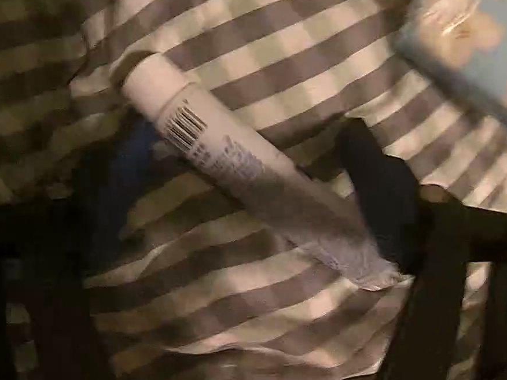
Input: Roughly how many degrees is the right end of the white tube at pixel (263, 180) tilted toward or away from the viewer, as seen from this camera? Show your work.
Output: Ends: right (397, 283); left (139, 63)
Axis, left to right (right, down, forward): [0.74, 0.65, 0.18]
Result: 13° away
